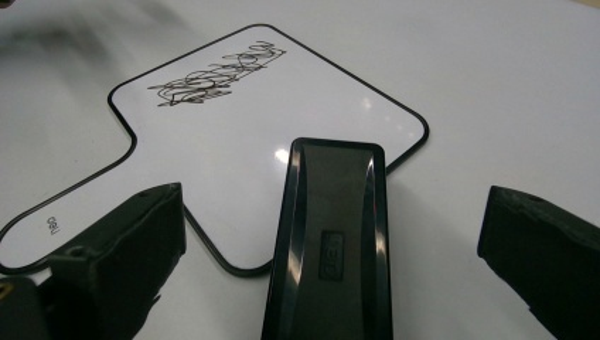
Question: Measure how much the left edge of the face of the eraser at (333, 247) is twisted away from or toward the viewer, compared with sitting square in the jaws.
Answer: 3° away

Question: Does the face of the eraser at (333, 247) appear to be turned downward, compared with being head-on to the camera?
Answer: No

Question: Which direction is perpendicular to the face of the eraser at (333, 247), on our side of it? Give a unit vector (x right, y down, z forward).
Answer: (-0.03, -0.56, -0.83)

